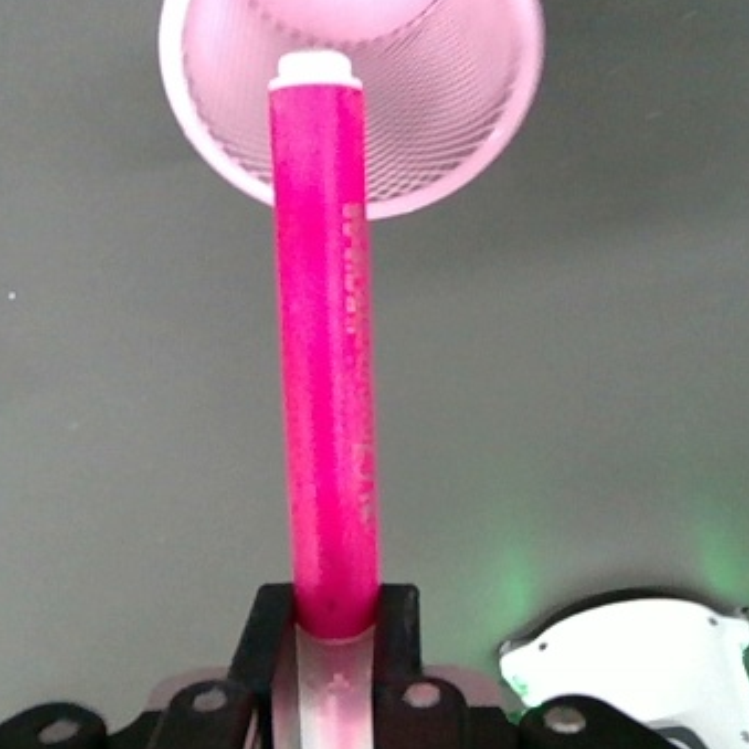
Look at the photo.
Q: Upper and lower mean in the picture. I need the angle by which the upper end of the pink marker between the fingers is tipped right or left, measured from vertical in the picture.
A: left by 2°
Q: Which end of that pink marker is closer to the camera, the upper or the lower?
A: the upper end
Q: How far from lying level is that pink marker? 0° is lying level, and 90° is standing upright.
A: 32°
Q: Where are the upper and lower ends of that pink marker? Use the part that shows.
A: column 314, row 51 and column 336, row 640
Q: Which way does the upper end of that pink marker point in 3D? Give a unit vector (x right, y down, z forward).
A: (-0.02, -0.96, -0.27)
